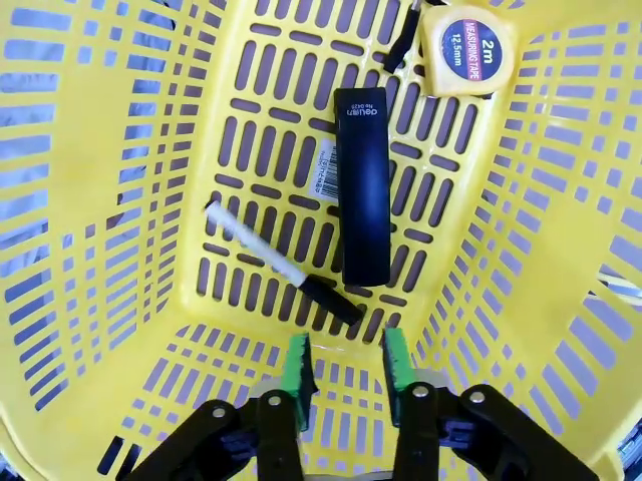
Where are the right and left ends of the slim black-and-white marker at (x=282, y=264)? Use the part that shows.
(x=358, y=322) and (x=207, y=206)
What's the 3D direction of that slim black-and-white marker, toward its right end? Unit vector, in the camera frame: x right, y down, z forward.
x=0.79, y=0.61, z=0.04
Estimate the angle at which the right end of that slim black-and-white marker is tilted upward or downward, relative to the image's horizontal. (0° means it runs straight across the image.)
37° downward
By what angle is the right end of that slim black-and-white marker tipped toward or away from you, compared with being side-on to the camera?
0°
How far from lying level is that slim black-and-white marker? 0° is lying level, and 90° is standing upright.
6°
